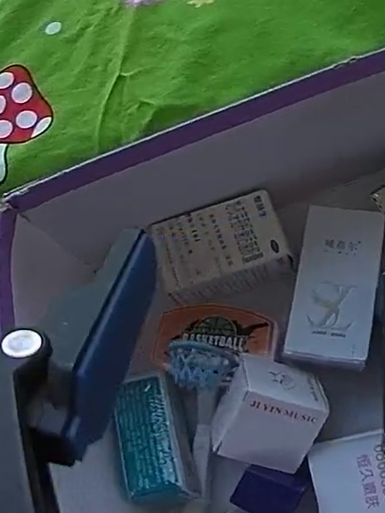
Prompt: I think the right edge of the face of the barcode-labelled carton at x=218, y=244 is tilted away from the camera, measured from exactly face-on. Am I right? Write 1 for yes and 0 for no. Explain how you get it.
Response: Normal (right, down, forward): (-0.22, -0.28, -0.93)
Result: 0

